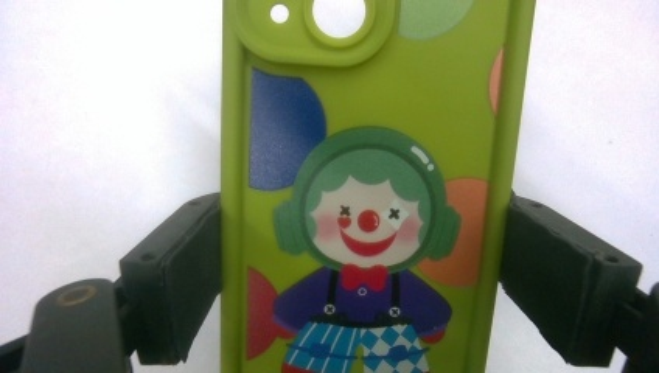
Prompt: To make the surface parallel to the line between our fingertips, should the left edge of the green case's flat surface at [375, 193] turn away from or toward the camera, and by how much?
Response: 0 degrees

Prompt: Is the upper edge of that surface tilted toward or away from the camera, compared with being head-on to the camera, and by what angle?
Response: Toward by 10 degrees

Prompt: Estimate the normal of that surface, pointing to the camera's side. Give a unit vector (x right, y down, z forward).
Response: x=0.01, y=0.16, z=-0.99

